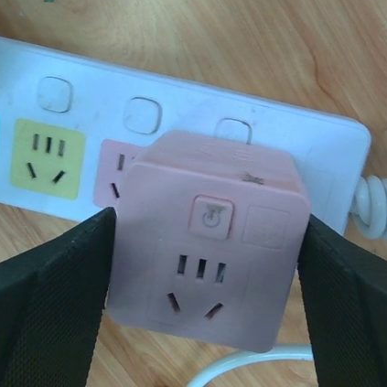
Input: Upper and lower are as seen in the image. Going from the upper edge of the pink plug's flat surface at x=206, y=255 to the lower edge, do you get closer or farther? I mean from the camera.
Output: farther
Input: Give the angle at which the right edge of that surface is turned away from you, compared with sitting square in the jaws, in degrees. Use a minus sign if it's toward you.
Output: -2
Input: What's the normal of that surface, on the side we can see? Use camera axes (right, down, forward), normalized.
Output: [-0.11, 0.21, -0.97]
